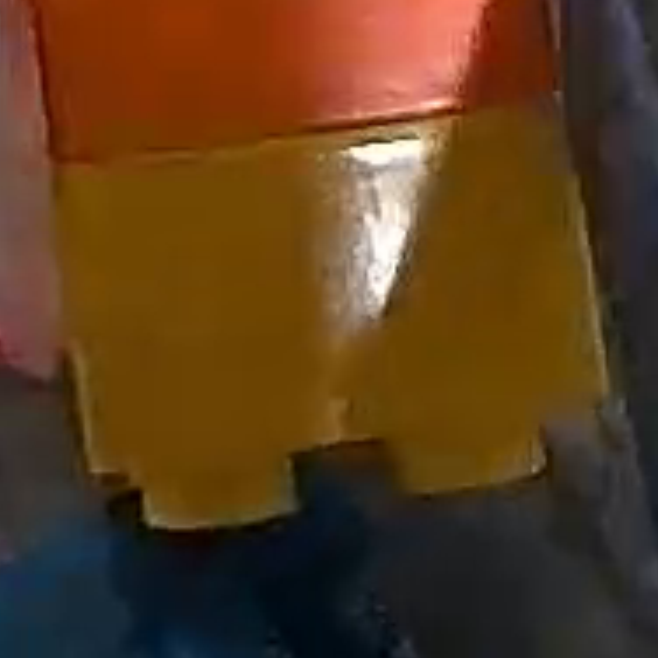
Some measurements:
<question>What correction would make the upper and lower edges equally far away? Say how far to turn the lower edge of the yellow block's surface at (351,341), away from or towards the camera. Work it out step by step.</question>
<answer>Normal (right, down, forward): (0.01, 0.28, -0.96)
Result: Turn it towards the camera by 17°.</answer>
